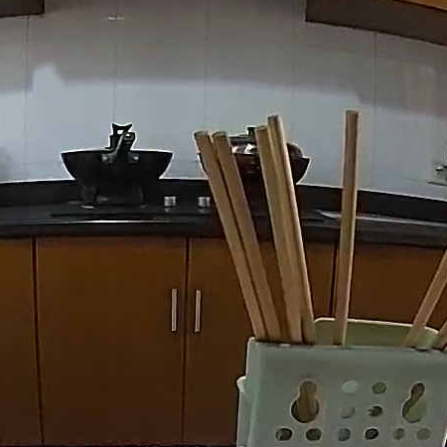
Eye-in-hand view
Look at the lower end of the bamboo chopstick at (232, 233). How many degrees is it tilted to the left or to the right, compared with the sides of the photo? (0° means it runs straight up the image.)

16 deg to the right

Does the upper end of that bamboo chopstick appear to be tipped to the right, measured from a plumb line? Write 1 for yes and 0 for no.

0

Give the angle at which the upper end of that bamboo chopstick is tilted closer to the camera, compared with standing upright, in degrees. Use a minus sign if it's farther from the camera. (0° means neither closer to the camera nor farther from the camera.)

24

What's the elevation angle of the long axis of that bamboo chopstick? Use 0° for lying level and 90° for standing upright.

61 deg

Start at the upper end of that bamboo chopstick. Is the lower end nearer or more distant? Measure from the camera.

more distant

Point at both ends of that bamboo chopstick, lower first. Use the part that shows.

(261, 339) and (200, 130)

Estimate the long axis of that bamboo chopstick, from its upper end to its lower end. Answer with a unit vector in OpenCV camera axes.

x=0.25, y=0.87, z=0.42

